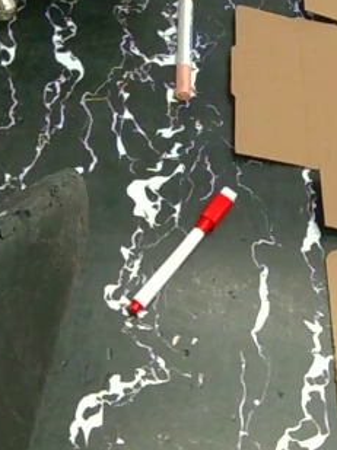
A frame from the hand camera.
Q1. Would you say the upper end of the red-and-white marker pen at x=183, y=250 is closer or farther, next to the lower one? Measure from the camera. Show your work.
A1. Ends: upper x=233, y=190; lower x=130, y=313
Axis, lower to upper (right, down, forward): (0.60, -0.67, 0.44)
Result: farther

